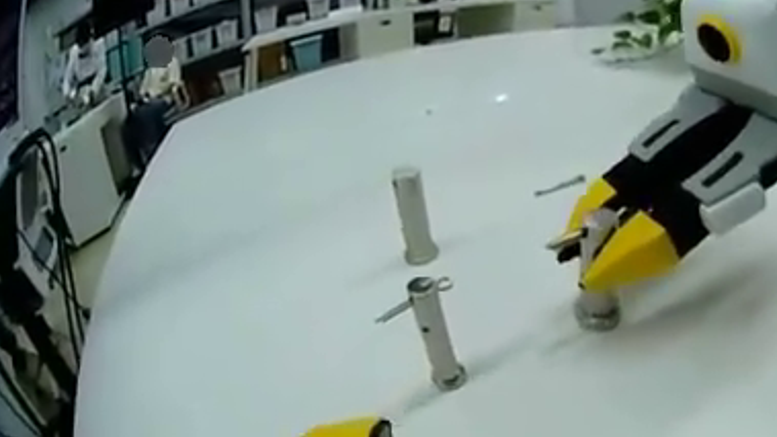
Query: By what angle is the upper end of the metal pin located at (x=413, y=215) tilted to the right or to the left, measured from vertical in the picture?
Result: To the left by 11°
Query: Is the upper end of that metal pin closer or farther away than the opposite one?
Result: Closer
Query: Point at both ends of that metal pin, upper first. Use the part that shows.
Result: (x=405, y=167) and (x=423, y=264)
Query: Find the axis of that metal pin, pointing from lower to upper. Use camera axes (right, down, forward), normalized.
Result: (-0.21, -0.86, -0.47)
